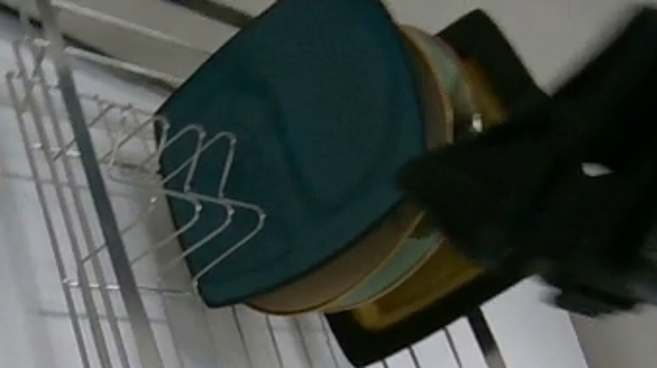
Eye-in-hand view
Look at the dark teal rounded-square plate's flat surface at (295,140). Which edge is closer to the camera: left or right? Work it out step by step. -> Normal (right, down, forward): x=-0.47, y=-0.33, z=-0.82
Result: the right edge
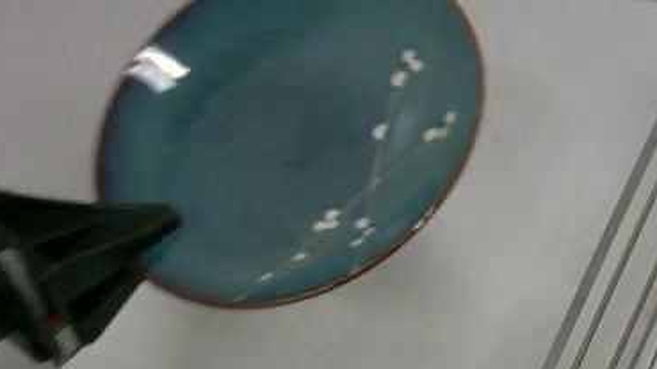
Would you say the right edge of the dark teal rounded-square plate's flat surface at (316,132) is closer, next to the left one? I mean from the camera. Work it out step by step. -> Normal (right, down, forward): x=-0.47, y=-0.43, z=-0.77
Result: yes
